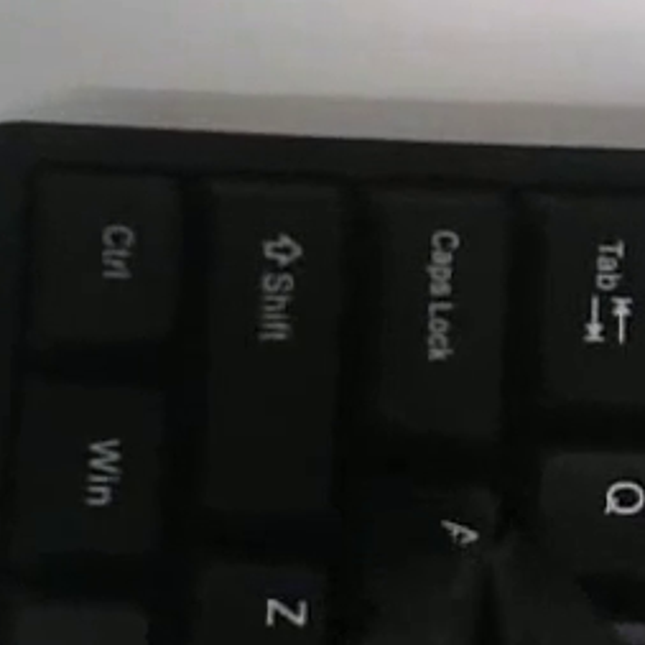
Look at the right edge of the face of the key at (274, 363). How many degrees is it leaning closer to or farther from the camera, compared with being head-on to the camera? Closer to the camera by 7 degrees.
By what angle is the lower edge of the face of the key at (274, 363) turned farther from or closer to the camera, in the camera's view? Closer to the camera by 6 degrees.
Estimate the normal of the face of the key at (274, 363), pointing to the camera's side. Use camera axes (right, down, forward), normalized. x=-0.09, y=-0.14, z=-0.99
